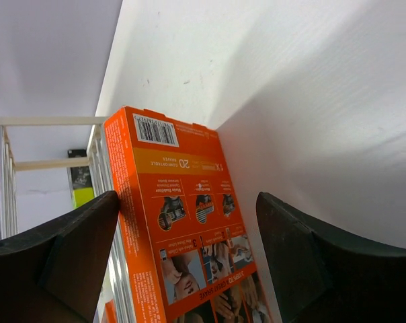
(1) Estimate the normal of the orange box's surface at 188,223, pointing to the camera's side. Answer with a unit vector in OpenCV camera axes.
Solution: x=0.76, y=-0.36, z=-0.55
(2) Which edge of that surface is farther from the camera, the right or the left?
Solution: Right
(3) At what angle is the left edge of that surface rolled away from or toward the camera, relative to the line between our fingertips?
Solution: 46° toward
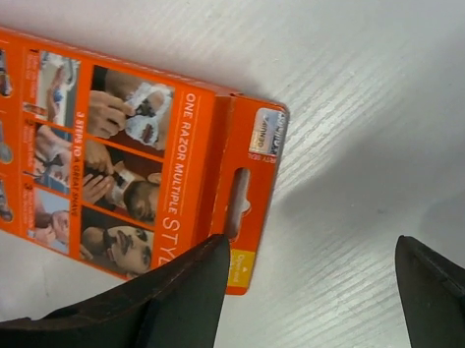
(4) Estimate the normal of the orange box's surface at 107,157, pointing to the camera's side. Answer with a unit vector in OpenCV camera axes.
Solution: x=-0.43, y=0.19, z=-0.88
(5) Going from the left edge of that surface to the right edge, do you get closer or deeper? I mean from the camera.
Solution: Closer
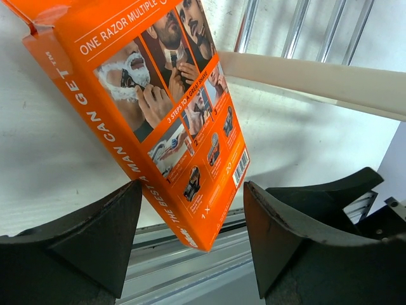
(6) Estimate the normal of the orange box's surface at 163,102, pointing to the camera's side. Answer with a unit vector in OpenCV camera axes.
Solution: x=0.82, y=0.09, z=-0.56
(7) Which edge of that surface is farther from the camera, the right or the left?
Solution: Right
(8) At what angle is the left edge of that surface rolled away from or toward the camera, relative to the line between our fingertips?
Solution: 56° toward
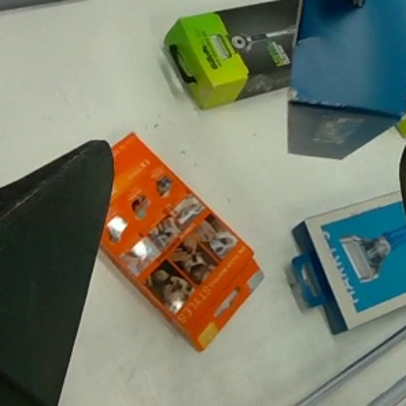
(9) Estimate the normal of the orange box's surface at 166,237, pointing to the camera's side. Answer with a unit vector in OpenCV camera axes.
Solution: x=0.24, y=-0.33, z=-0.91
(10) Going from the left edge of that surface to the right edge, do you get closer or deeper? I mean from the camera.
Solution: Deeper
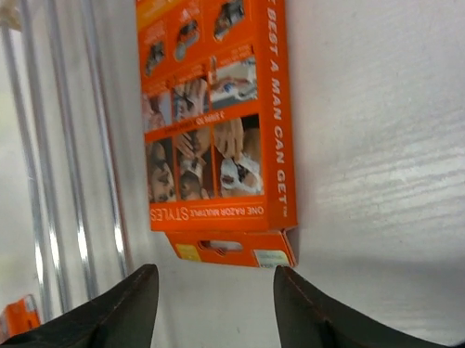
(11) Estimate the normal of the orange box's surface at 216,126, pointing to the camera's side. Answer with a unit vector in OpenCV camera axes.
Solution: x=-0.67, y=-0.03, z=-0.74
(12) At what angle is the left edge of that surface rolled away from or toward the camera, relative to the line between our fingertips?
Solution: 45° away
